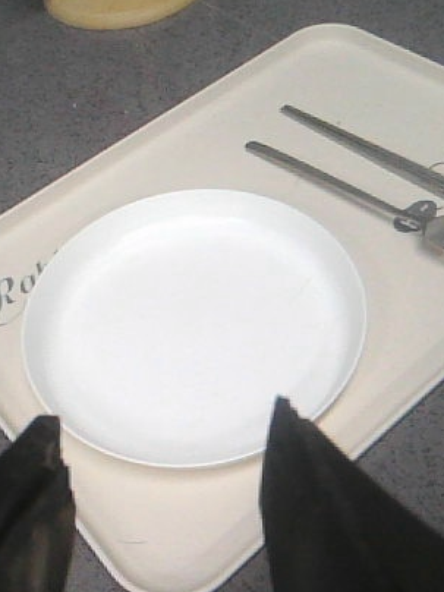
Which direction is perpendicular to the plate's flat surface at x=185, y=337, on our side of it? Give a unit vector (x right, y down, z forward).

[-0.09, -0.62, -0.78]

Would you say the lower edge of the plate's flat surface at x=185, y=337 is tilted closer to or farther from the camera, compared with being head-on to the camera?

Closer

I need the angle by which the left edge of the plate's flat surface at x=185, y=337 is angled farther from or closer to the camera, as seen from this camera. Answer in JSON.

{"direction": "farther", "degrees": 9}

